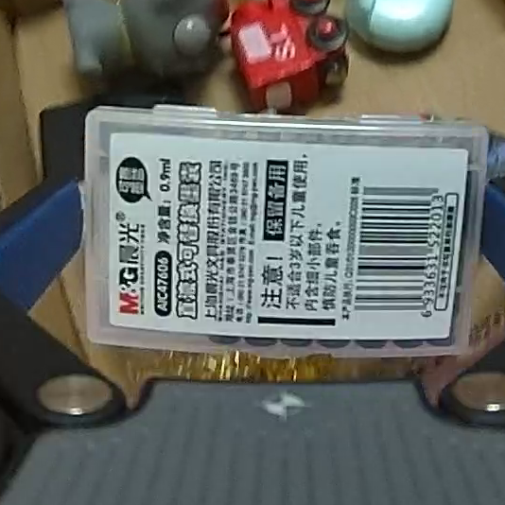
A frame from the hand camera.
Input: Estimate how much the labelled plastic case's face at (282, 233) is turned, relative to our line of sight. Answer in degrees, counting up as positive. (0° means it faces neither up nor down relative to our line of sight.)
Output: -6
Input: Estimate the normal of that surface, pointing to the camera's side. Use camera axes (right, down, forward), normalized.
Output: x=-0.03, y=0.14, z=-0.99
